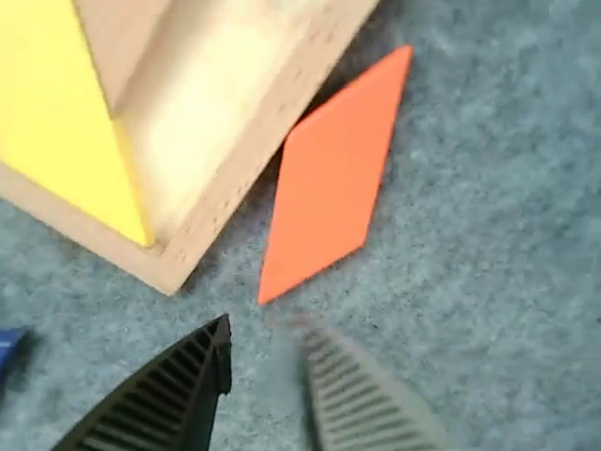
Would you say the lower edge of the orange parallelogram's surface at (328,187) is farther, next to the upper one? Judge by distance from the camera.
Yes
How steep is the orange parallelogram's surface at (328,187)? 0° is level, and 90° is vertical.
2°
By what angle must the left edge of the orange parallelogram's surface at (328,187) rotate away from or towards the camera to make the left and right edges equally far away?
Turn it 7° away from the camera
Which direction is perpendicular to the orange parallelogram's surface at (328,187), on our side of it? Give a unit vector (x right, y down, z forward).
(0.06, 0.36, -0.93)
